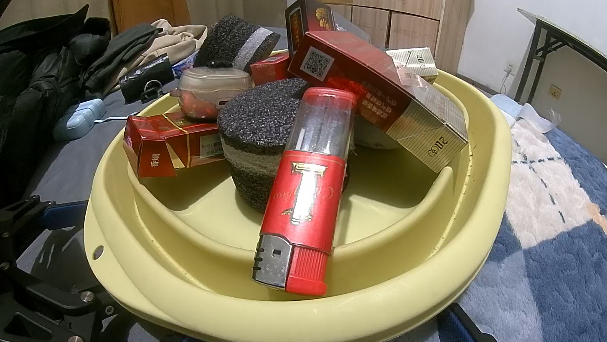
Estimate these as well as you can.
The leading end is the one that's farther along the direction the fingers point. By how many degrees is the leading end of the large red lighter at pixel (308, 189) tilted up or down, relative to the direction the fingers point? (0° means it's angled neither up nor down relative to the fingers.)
Up by 58 degrees.
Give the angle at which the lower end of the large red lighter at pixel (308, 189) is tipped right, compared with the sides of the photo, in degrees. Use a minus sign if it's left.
-13
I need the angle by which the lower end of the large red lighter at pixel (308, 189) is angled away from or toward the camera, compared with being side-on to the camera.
Toward the camera by 30 degrees.
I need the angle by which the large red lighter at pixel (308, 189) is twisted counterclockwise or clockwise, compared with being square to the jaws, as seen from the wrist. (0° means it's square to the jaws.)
Clockwise by 12 degrees.
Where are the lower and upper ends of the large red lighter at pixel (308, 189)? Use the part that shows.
(285, 291) and (333, 88)
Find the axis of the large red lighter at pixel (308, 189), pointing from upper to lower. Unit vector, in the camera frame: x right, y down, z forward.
[-0.21, 0.85, -0.48]
